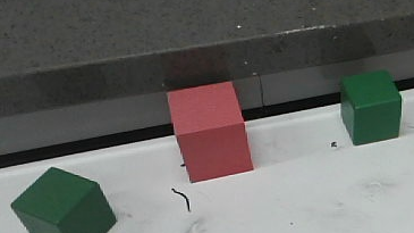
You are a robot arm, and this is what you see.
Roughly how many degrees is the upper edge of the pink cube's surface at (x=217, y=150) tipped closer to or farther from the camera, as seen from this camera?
Closer by 42 degrees
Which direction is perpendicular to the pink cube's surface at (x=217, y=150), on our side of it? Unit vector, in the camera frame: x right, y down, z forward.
(0.14, 0.62, -0.77)
